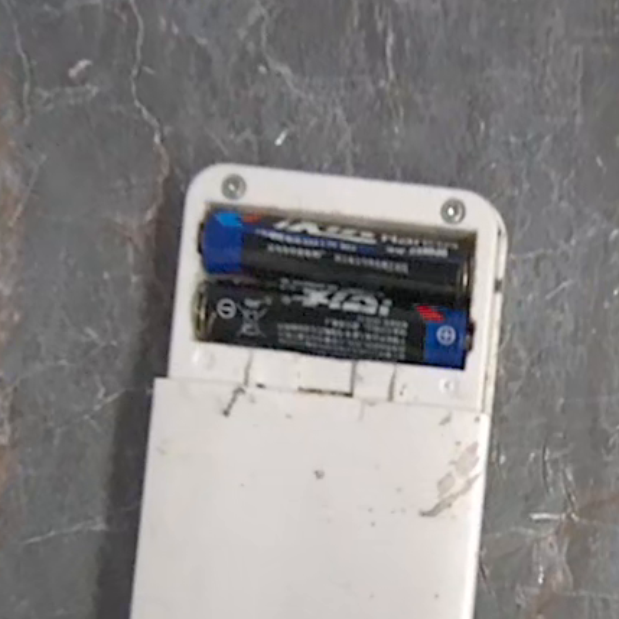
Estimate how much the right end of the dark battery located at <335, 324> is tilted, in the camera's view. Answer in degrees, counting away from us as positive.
-10
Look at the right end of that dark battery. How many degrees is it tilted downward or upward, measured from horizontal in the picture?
8° downward
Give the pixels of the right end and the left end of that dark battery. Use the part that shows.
<469, 343> and <196, 303>
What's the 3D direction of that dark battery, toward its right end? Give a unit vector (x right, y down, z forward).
x=0.97, y=0.12, z=-0.19
